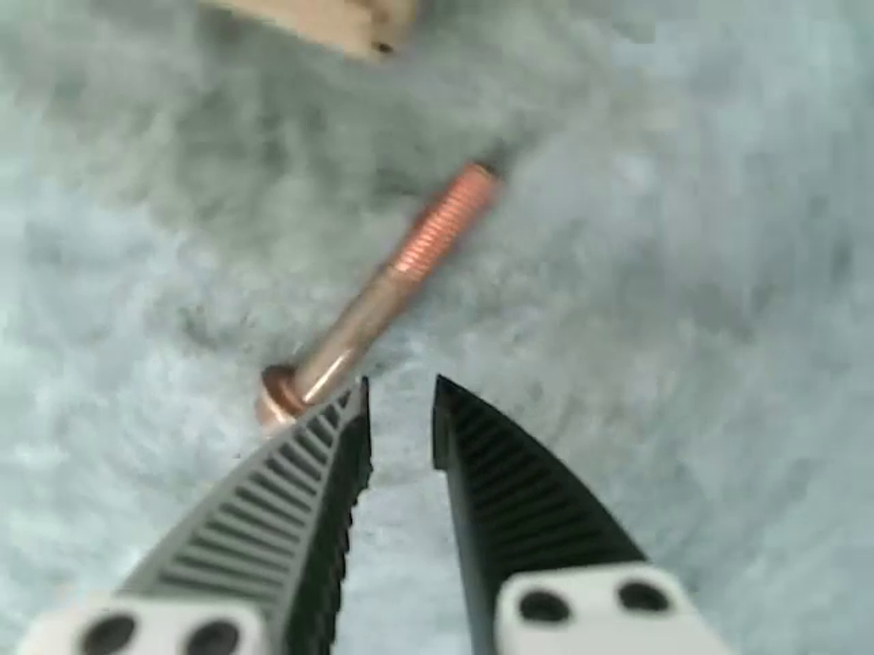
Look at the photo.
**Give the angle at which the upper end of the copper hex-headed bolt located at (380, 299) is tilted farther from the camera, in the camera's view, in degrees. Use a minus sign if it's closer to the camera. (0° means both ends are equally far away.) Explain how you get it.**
Ends: upper (491, 170); lower (268, 430)
Axis, lower to upper (right, down, forward): (0.65, -0.72, -0.26)
Result: -18

